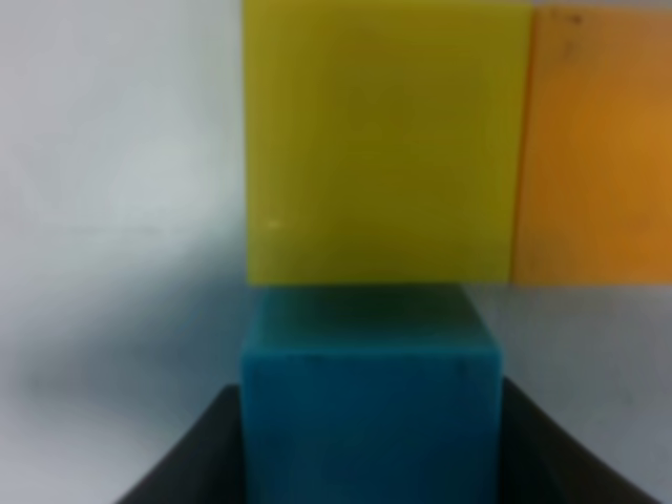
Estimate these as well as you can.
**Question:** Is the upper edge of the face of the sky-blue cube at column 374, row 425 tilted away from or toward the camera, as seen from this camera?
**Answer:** Toward

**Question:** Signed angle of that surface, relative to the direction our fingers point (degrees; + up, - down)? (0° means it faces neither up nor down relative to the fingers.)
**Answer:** 8

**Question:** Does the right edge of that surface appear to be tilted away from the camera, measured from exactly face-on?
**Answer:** Yes

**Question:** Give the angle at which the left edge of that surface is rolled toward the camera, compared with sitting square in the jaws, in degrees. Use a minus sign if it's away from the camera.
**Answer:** 3

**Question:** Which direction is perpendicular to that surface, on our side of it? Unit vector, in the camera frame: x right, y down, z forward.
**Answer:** [0.07, 0.24, -0.97]

